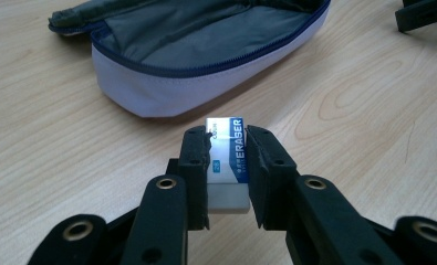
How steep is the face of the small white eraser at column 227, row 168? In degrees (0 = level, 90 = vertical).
3 deg
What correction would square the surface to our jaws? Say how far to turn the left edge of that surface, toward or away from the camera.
0 deg
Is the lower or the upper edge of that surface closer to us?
the lower edge
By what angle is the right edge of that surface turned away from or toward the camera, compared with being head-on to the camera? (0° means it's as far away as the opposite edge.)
6 deg away from the camera
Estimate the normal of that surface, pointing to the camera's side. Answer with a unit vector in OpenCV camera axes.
x=0.06, y=-0.57, z=-0.82
